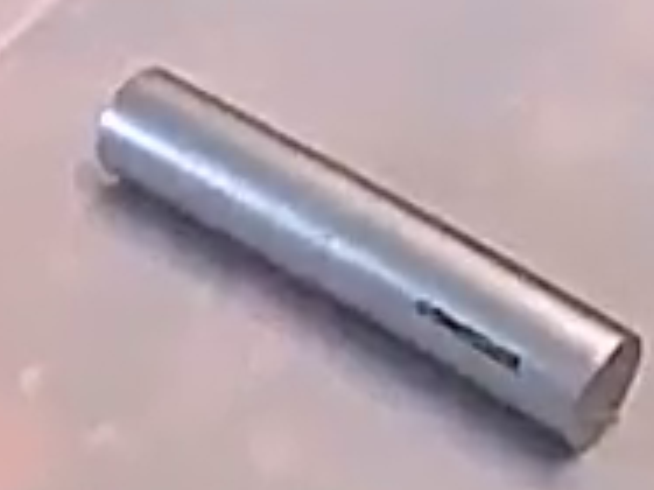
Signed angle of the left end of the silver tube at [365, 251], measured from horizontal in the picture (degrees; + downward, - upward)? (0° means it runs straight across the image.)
-30
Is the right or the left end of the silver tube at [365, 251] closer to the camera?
the right end
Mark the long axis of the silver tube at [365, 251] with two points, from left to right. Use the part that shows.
[103, 107] and [623, 403]
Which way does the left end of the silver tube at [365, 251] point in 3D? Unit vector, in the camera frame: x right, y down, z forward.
[-0.78, -0.44, 0.44]
